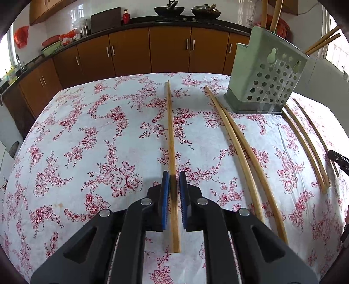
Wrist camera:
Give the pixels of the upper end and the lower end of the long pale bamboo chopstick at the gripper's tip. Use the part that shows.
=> [168, 80] and [176, 252]
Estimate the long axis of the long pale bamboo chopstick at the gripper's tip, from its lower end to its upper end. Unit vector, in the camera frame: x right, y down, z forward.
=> (-0.05, -0.77, 0.63)
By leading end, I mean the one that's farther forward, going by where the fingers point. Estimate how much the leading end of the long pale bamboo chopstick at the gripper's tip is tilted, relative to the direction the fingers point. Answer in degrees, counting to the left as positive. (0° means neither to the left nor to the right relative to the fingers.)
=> 3
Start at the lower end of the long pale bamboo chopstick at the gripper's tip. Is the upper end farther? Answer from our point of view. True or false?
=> true
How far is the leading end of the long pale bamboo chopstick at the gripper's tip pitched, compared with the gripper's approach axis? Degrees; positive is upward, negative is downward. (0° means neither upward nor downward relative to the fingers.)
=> 35
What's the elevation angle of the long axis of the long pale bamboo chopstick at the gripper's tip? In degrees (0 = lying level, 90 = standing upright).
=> 1°
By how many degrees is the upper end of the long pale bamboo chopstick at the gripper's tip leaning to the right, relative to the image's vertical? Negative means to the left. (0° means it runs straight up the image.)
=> -3
